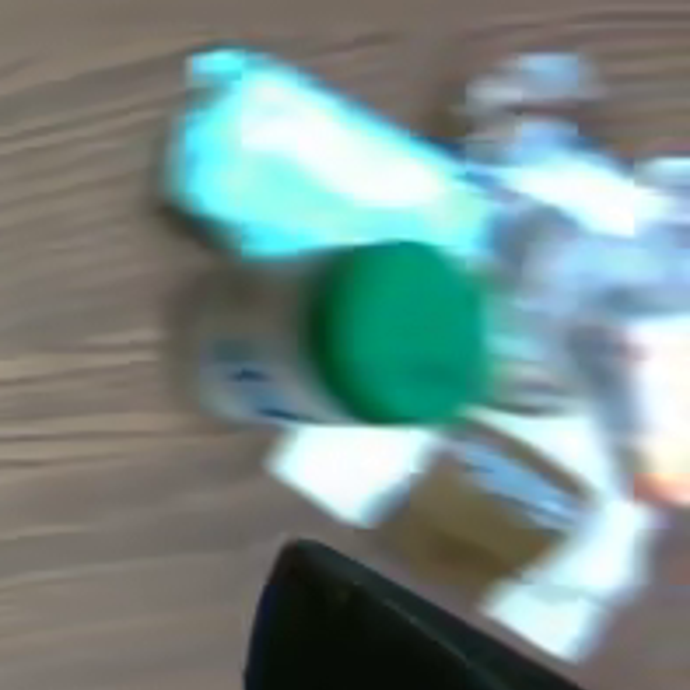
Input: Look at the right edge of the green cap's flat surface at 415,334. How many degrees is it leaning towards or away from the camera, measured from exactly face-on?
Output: away by 50 degrees
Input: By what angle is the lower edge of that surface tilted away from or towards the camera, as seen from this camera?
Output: towards by 4 degrees
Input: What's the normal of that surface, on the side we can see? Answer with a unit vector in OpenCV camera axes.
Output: x=0.73, y=-0.04, z=-0.68
